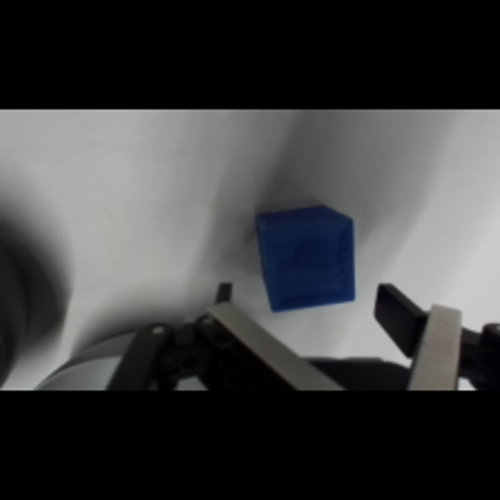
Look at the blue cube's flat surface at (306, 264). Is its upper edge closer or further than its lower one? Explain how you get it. Normal (right, down, forward): x=0.03, y=0.29, z=-0.96
Result: closer
